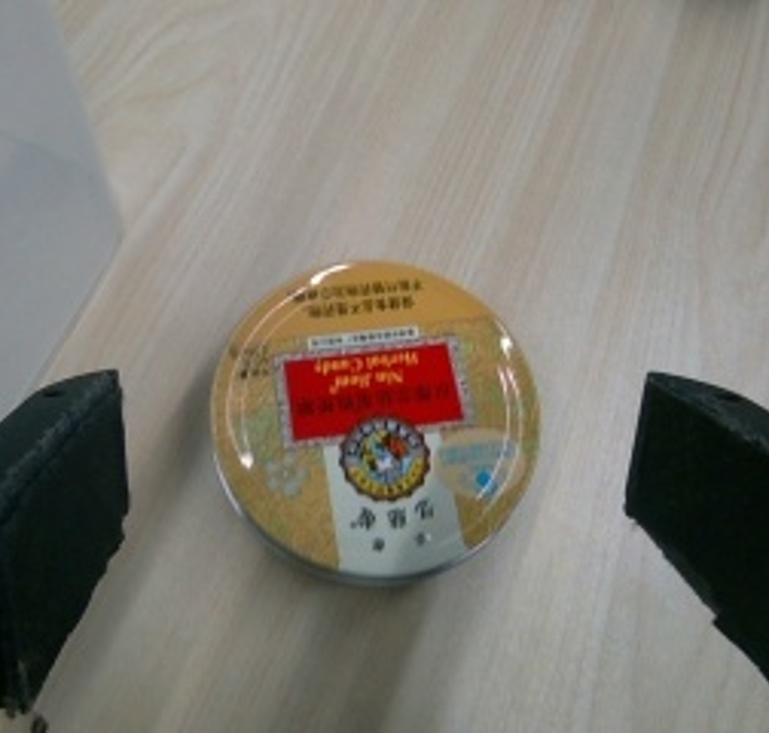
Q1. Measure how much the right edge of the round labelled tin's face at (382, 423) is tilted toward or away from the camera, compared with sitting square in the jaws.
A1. 2 degrees away

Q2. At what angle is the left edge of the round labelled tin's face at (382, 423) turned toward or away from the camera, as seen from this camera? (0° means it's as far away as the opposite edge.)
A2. 7 degrees toward

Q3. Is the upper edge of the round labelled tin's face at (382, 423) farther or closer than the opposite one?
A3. farther

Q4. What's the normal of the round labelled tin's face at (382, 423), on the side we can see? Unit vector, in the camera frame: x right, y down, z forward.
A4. [0.12, -0.38, -0.92]

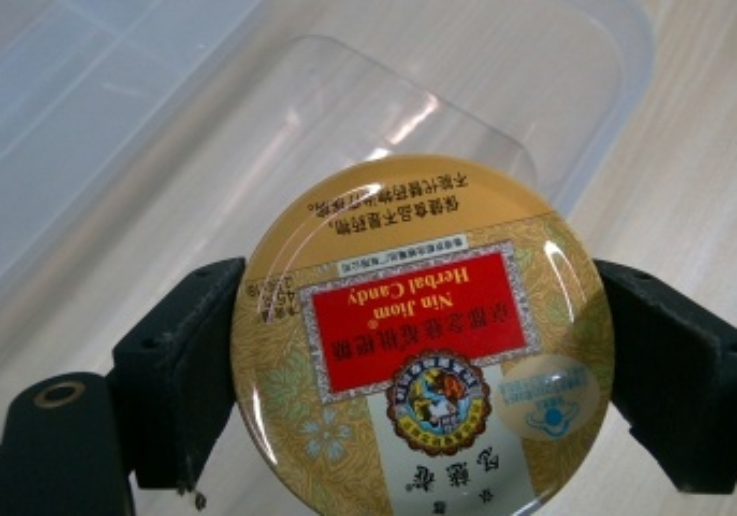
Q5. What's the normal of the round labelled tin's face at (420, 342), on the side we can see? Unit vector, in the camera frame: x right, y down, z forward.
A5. [0.02, -0.14, -0.99]

